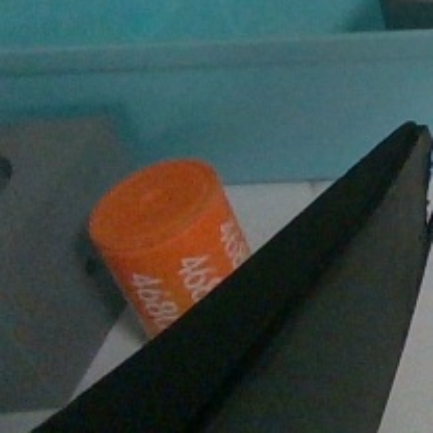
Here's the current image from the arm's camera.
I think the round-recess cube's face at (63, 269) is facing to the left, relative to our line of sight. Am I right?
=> No.
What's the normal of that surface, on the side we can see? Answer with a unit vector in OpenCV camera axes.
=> x=0.89, y=0.05, z=-0.46
